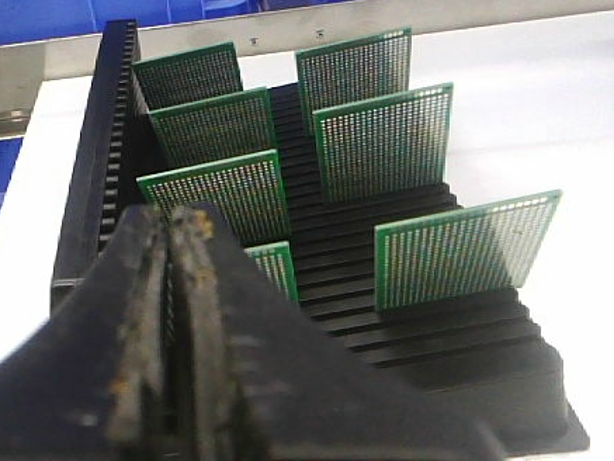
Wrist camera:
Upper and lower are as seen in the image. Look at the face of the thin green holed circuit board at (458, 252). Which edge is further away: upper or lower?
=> lower
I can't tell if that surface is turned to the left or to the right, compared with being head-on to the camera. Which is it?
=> right
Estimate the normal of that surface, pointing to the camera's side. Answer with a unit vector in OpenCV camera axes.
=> [0.17, 0.86, -0.49]
